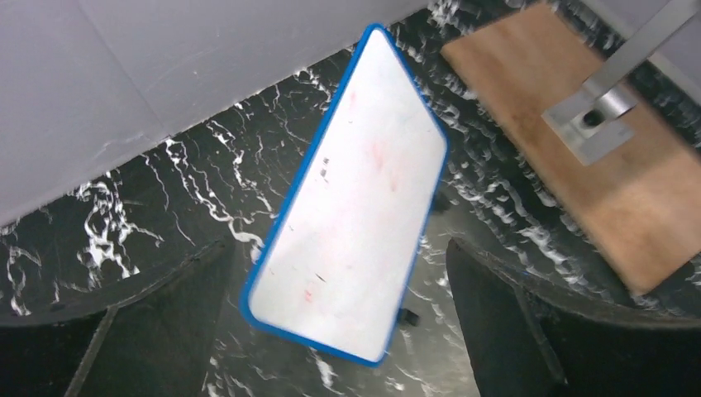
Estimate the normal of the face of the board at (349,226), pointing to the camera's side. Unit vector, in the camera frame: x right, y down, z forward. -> [0.78, 0.06, -0.62]
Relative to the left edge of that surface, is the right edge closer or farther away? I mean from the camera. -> Farther away.
